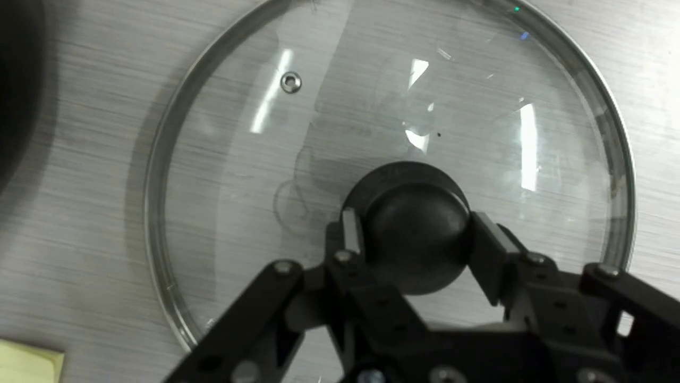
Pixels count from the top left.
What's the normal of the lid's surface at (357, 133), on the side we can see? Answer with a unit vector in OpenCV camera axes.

x=0.03, y=0.08, z=-1.00

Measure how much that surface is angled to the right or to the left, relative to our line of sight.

4 deg right

